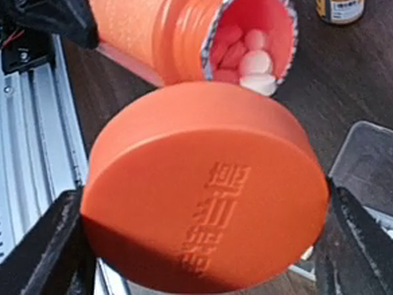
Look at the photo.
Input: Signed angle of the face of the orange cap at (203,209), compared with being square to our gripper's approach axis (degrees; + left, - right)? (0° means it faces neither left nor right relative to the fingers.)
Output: -6
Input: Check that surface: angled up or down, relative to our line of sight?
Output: down
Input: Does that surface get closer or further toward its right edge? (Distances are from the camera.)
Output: further
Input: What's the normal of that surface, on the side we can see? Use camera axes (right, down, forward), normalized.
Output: [0.10, 0.53, -0.84]
